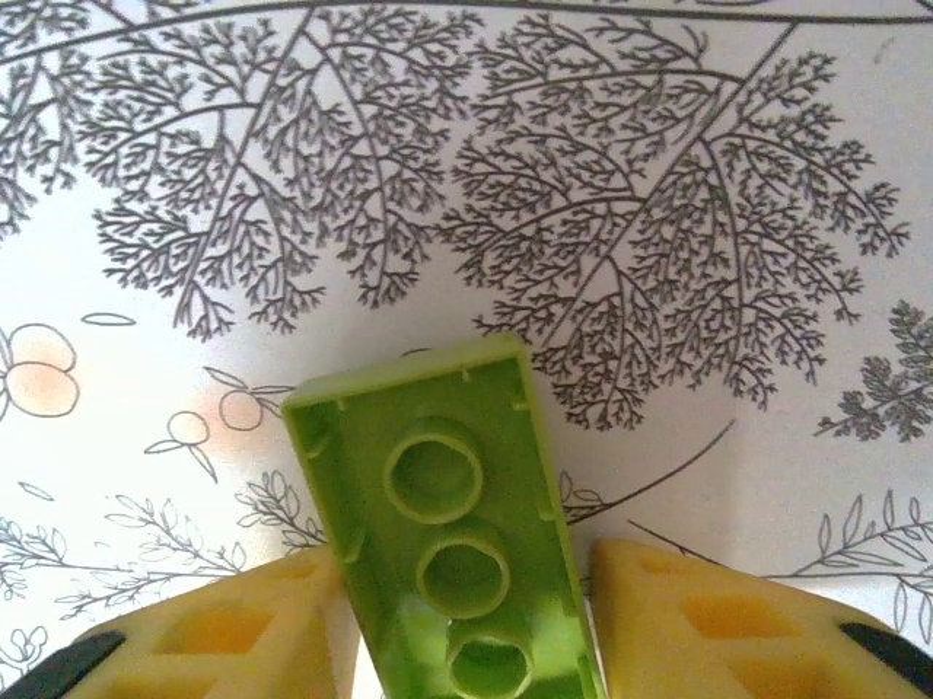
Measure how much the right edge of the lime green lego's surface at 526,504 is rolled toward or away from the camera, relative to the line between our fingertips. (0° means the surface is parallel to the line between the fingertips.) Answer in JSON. {"direction": "toward", "degrees": 3}
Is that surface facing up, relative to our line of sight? no
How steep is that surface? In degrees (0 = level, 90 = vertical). 3 deg
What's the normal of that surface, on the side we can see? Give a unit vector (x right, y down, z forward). [-0.05, 0.31, -0.95]
